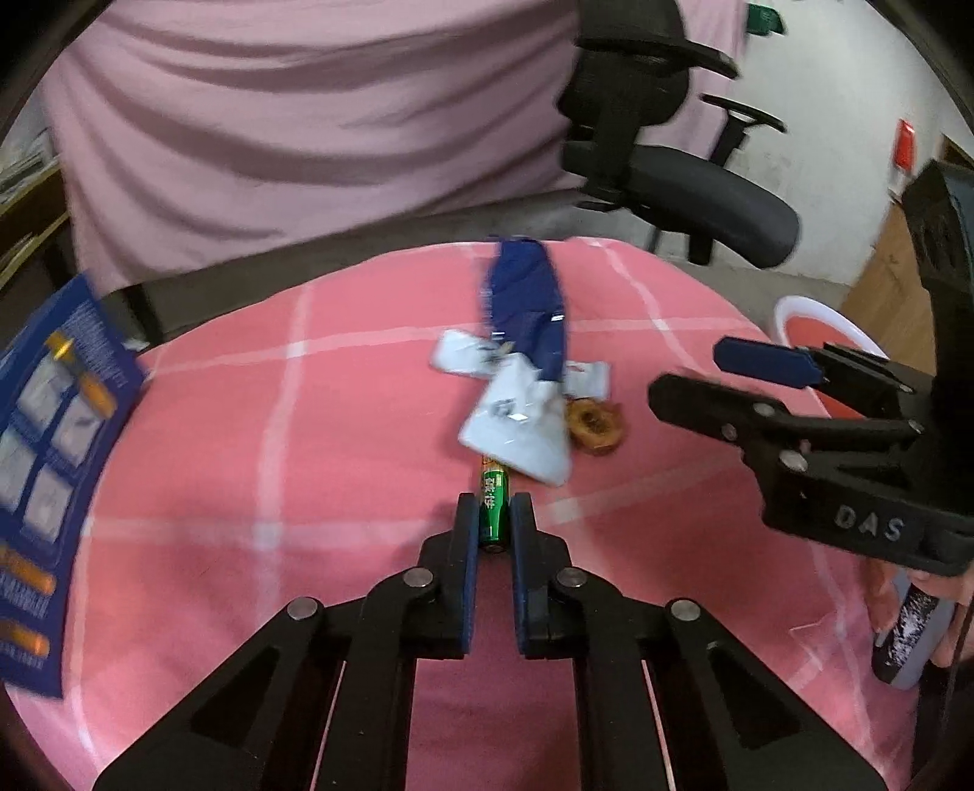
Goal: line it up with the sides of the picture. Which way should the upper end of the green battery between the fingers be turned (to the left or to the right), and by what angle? turn it left by 1 degree
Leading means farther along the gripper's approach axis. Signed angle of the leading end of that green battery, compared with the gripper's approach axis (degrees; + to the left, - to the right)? -2
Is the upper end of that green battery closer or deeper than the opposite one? deeper
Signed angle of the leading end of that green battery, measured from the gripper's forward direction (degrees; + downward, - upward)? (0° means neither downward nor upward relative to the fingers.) -27
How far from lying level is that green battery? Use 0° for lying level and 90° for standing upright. 6 degrees
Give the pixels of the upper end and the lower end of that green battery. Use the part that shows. 494,457 and 493,551
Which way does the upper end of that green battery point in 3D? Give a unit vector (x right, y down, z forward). [0.03, -0.65, 0.76]
